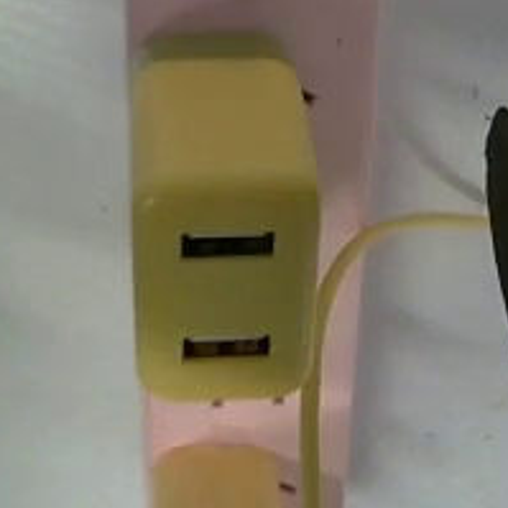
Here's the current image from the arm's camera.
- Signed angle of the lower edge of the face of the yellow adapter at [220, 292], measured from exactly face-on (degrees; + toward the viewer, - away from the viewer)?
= -38
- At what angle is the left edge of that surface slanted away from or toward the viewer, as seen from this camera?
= 1° toward
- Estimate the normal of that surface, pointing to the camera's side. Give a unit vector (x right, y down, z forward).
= [0.04, 0.58, -0.81]
